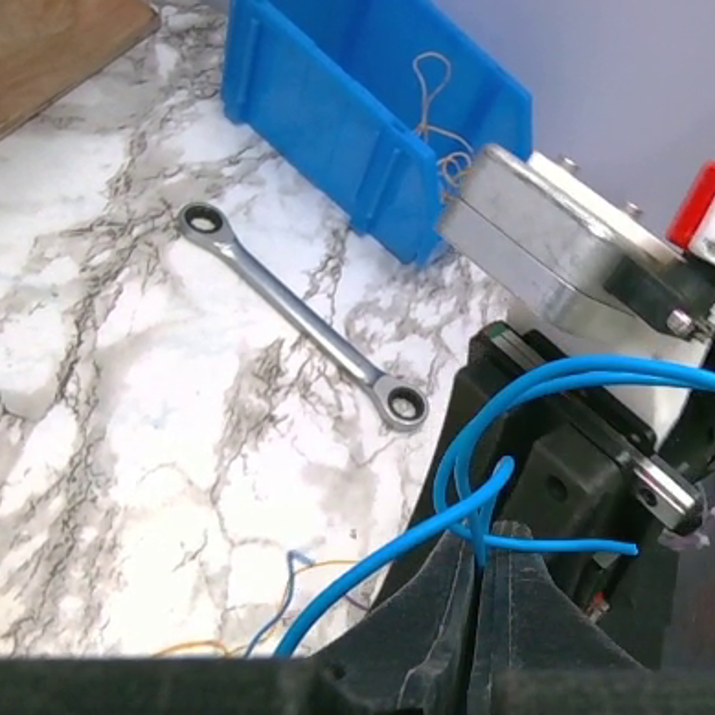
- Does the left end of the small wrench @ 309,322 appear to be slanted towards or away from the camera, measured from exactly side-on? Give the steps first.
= Ends: left 183,208; right 421,423
Axis, right to left (right, down, forward): x=-0.72, y=-0.66, z=0.21
Result: Away.
